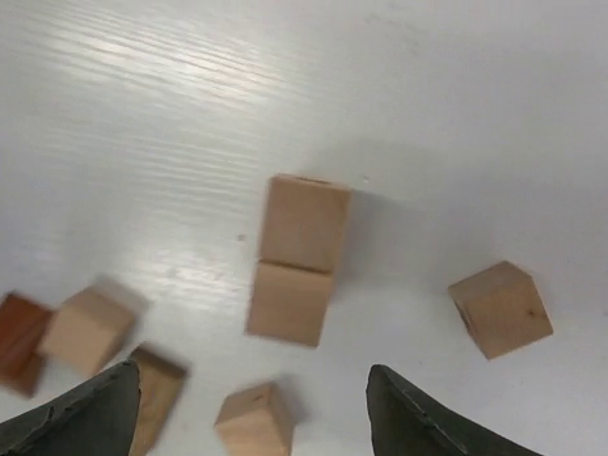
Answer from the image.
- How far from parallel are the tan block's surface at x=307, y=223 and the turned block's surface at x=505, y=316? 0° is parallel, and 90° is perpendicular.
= 2 degrees
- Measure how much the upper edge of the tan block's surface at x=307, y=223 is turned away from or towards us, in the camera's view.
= 8 degrees towards
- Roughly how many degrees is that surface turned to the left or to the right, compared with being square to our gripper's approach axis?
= 6 degrees left
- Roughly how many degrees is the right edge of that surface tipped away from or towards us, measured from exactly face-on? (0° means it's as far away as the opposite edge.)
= 2 degrees towards
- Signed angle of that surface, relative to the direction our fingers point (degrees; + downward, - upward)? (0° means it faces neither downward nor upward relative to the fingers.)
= -32
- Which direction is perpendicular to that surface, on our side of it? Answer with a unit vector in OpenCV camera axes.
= [-0.04, 0.16, -0.99]
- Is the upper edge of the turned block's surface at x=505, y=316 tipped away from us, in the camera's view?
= no
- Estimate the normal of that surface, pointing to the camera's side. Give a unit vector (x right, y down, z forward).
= [-0.06, 0.13, -0.99]
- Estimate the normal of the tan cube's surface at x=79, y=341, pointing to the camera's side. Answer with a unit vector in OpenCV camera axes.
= [-0.04, 0.14, -0.99]
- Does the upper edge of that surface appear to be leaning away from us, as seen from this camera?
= no
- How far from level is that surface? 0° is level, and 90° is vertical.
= 1 degree
